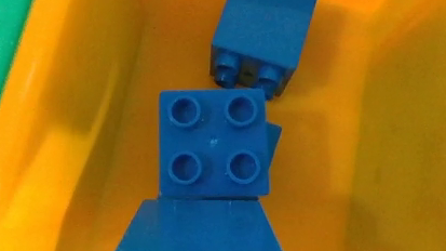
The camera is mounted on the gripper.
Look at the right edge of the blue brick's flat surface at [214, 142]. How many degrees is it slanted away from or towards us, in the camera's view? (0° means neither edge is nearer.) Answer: 3 degrees away from us
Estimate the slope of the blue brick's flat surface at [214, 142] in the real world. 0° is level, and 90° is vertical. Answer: 3 degrees
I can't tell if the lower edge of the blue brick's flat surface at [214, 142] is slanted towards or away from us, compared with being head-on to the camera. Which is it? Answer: towards us
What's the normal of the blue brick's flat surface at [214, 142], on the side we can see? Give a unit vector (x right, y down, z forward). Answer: x=0.07, y=-0.21, z=-0.98
